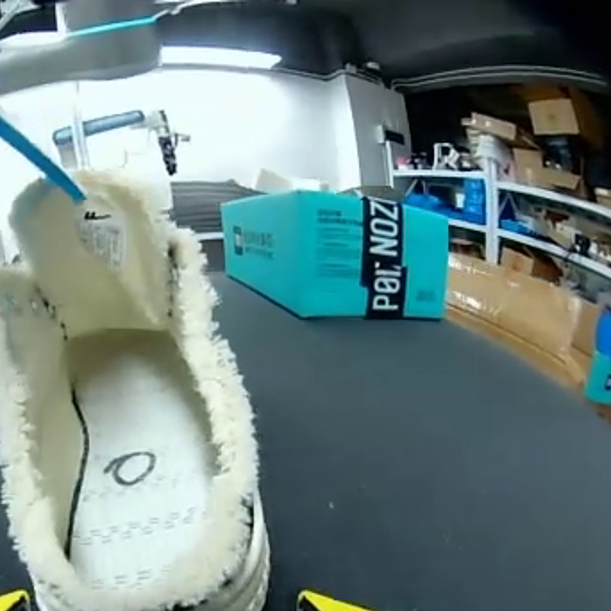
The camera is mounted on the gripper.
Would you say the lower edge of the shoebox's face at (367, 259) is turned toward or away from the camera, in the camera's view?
Away.
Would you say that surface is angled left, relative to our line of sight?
No.
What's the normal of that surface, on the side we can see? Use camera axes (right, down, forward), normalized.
(0.41, 0.24, -0.88)
